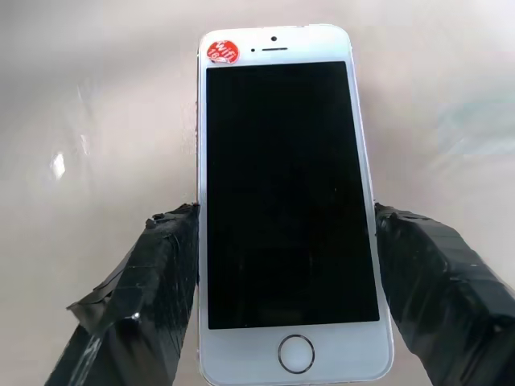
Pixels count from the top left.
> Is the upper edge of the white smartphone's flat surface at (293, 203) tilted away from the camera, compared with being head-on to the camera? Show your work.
Normal (right, down, forward): [-0.03, -0.29, -0.96]
Result: yes
